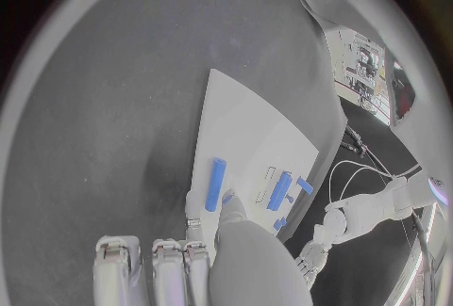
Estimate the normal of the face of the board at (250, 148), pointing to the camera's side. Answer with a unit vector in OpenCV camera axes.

x=0.58, y=0.31, z=-0.75

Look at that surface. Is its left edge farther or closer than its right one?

closer

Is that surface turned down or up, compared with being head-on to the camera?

down

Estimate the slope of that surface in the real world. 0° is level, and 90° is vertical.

2°

